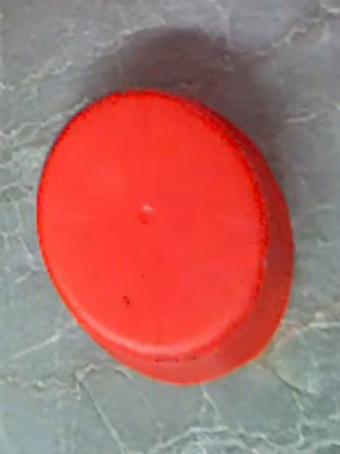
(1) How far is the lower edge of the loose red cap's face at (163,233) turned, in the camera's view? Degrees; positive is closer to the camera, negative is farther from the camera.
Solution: 4
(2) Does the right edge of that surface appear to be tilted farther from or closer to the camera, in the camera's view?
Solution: Closer to the camera
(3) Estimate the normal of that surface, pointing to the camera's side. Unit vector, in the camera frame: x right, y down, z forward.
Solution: [-0.13, -0.07, -0.99]
